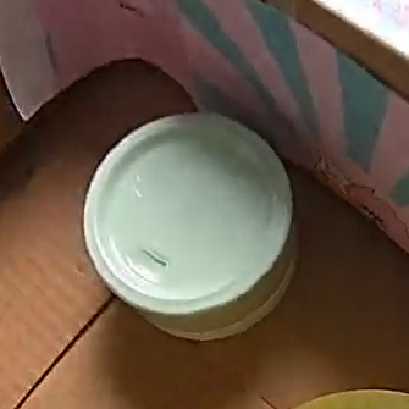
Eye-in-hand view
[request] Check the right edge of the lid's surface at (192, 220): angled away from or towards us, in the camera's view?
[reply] towards
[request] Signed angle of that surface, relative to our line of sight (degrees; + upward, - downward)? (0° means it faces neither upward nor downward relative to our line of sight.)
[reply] 20
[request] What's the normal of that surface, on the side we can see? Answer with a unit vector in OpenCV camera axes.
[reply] [-0.19, -0.36, -0.91]
